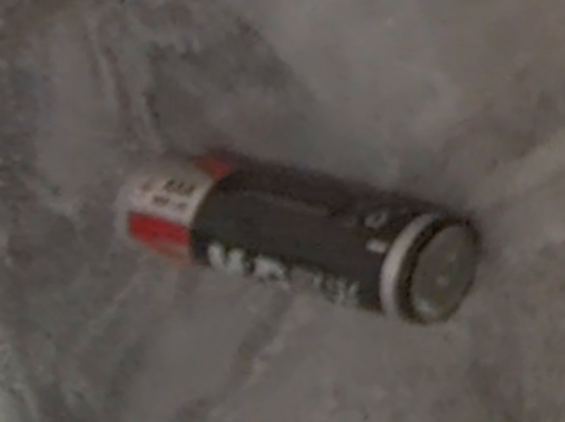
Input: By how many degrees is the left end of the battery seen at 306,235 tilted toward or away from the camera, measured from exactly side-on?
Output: away from the camera by 44°
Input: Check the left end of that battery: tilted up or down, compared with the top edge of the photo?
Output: up
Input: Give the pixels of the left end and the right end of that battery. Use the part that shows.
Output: 124,185 and 471,281
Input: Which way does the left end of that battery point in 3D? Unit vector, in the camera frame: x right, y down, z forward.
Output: x=-0.67, y=-0.25, z=0.70
